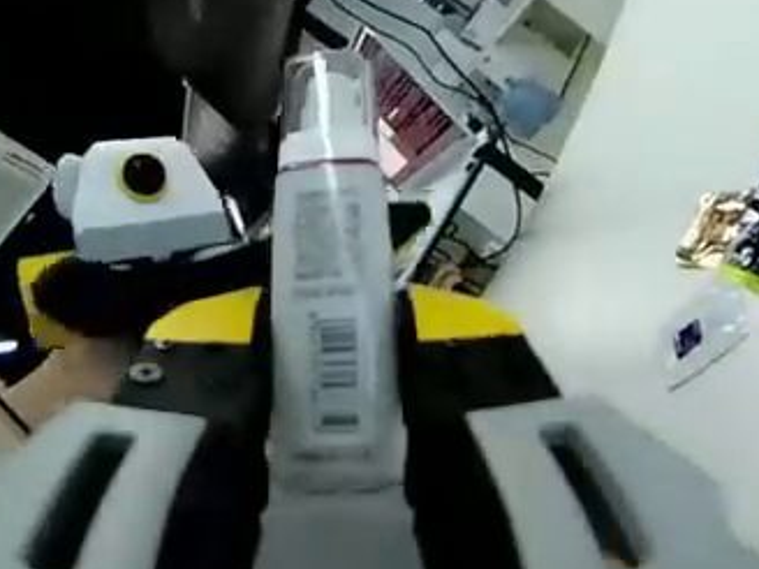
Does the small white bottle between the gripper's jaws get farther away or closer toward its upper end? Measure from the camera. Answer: Farther away
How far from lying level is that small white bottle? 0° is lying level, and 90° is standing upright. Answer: 36°
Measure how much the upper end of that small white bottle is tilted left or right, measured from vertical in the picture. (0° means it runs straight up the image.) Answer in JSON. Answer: {"direction": "left", "degrees": 2}
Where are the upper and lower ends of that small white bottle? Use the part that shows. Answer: (x=325, y=52) and (x=342, y=491)
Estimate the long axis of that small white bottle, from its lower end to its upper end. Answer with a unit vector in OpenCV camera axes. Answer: x=-0.08, y=-0.96, z=0.27
